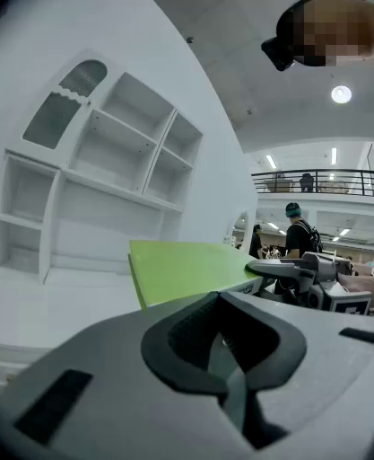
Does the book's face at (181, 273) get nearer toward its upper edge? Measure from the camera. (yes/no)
No.

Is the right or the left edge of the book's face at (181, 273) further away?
Right.

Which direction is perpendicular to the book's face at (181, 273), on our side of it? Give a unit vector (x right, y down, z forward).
x=0.17, y=-0.97, z=-0.18

